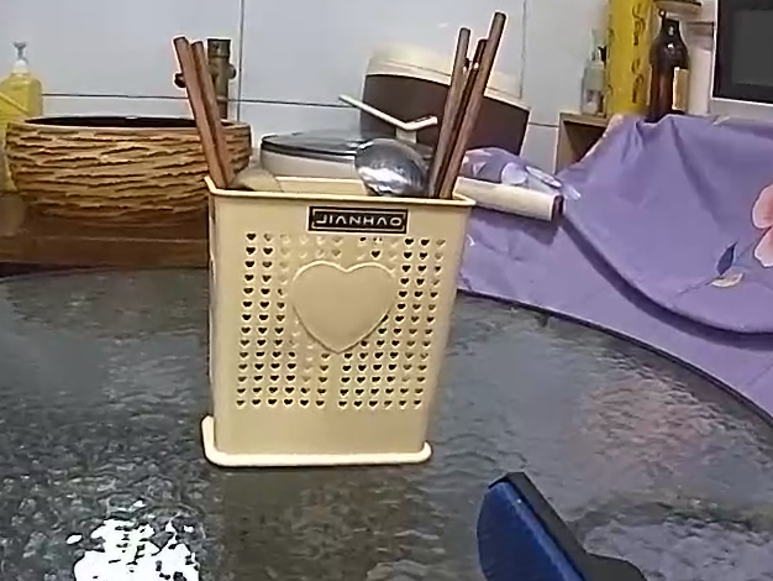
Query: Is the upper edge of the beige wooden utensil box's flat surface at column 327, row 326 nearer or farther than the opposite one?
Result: Nearer
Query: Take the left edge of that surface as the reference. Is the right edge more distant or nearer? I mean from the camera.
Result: More distant
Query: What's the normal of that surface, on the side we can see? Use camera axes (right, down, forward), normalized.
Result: (0.28, 0.31, -0.91)
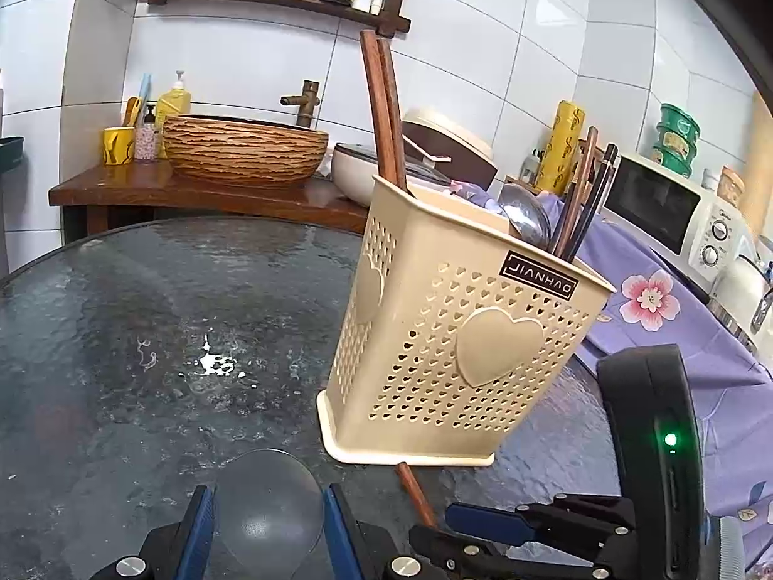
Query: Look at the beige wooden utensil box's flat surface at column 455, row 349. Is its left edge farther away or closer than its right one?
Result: Closer
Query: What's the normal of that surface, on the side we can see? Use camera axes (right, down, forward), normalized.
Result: (0.25, 0.50, -0.83)
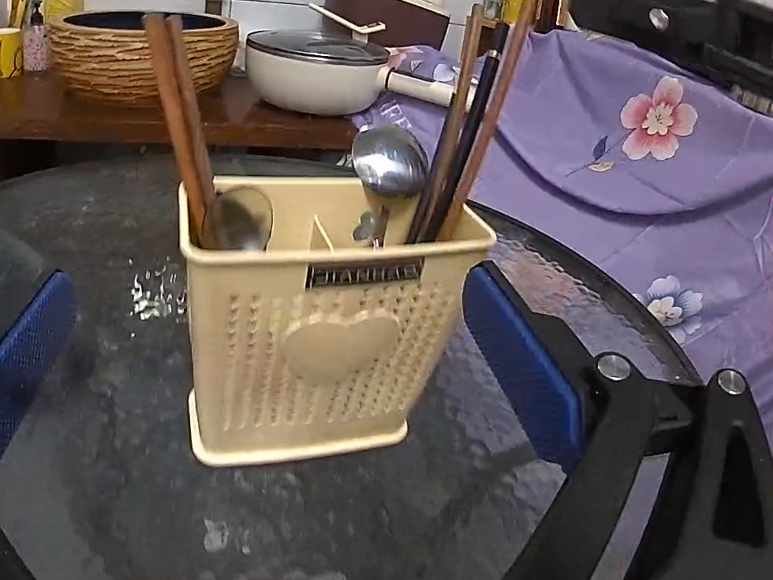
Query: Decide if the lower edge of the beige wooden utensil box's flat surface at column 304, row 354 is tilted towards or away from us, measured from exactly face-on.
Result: Away from us
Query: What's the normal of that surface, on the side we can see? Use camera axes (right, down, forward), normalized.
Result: (0.36, 0.64, -0.68)
